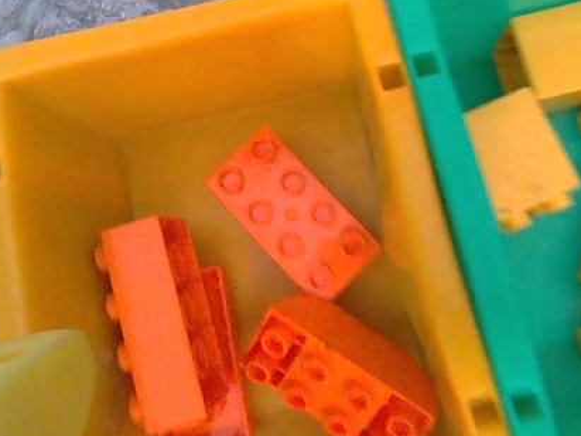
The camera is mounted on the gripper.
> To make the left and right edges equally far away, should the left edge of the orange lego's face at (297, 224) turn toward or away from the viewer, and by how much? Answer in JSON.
{"turn": "toward", "degrees": 6}
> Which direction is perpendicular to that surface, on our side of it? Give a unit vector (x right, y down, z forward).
(-0.12, -0.05, -0.99)
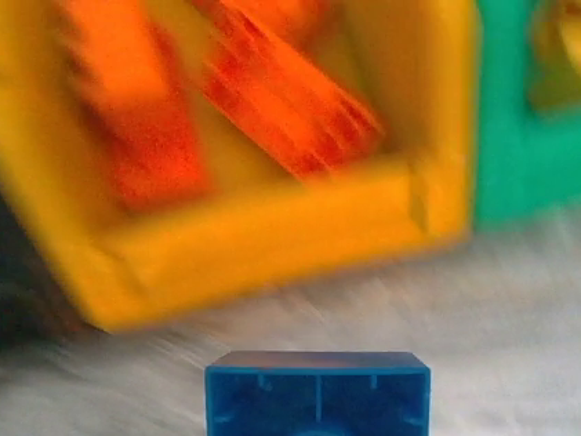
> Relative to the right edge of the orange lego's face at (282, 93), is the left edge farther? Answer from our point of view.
yes
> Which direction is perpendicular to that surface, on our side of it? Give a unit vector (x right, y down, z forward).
(-0.41, 0.02, -0.91)
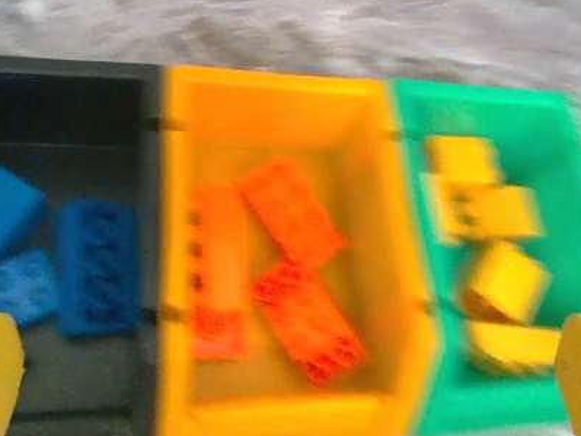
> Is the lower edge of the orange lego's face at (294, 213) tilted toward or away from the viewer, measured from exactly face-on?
toward
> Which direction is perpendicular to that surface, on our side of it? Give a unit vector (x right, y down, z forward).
(0.26, -0.31, -0.91)
